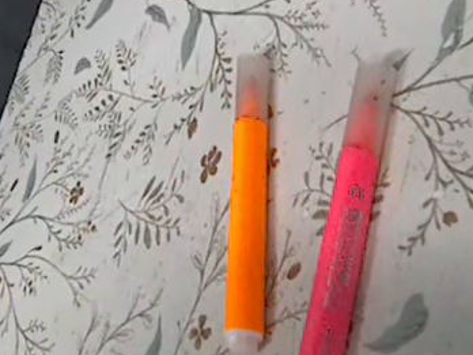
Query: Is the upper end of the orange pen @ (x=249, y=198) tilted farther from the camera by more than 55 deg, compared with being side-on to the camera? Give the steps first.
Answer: Ends: upper (x=256, y=53); lower (x=243, y=348)
Axis, lower to upper (right, down, forward): x=0.05, y=-0.86, z=0.51
Result: no
